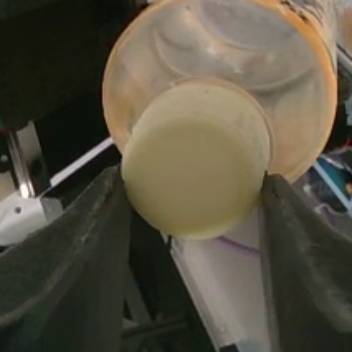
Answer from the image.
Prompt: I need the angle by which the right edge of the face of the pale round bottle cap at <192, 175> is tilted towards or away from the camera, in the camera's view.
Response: 1 deg towards.

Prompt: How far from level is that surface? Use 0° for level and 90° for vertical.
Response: 68 deg.

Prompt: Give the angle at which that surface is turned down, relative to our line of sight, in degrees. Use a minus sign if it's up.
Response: 19

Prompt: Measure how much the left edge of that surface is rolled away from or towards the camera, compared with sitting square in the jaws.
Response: 0 deg.

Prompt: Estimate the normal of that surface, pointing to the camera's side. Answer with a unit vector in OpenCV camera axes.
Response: x=-0.04, y=0.32, z=-0.95

